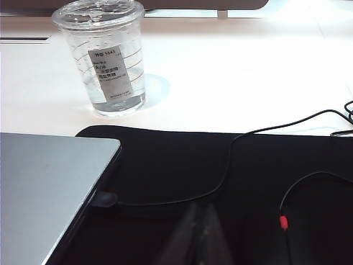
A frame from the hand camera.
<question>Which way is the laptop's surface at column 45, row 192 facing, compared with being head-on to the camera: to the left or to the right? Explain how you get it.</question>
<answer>Normal (right, down, forward): x=-0.13, y=-0.79, z=-0.61
Result: To the left</answer>
